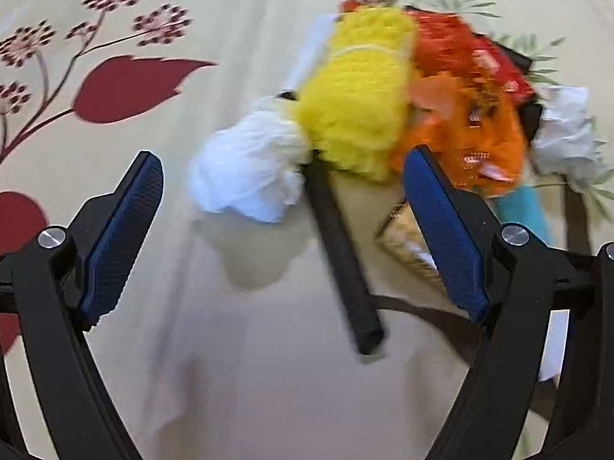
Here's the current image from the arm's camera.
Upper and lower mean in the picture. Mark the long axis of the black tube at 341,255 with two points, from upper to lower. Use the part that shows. 308,156 and 375,352
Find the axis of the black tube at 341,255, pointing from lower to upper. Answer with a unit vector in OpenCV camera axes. (-0.27, -0.90, 0.36)
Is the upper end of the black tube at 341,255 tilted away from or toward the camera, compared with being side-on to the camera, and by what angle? 17 degrees away from the camera
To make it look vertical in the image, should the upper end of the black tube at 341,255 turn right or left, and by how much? Turn it 19 degrees right
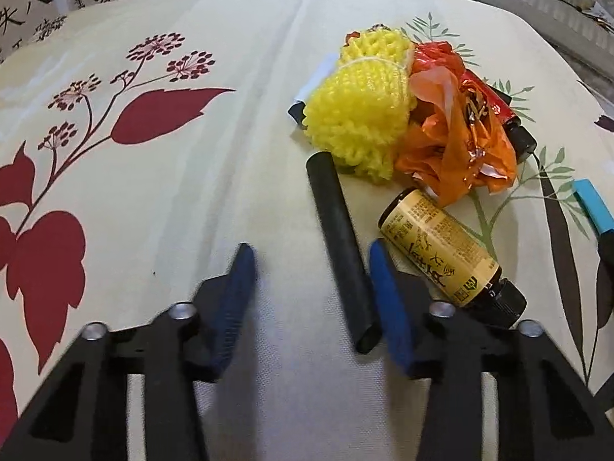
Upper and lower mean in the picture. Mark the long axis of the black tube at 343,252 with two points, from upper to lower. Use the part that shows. 316,153 and 370,352
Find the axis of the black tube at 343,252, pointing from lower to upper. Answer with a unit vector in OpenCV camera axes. (-0.18, -0.85, 0.49)
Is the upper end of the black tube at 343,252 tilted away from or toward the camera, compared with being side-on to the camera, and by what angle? 26 degrees away from the camera
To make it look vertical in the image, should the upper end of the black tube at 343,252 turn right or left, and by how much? Turn it 15 degrees right
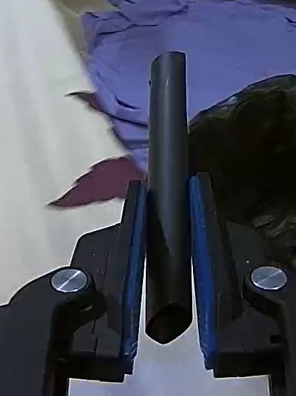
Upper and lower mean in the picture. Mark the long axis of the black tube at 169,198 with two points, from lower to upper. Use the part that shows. 168,343 and 169,52
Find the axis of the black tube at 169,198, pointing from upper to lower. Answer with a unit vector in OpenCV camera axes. (-0.03, 0.87, -0.48)
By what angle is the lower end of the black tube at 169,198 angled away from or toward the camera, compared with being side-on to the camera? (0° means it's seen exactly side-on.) 33 degrees toward the camera
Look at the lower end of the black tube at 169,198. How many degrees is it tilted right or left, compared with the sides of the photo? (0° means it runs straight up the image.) 0 degrees
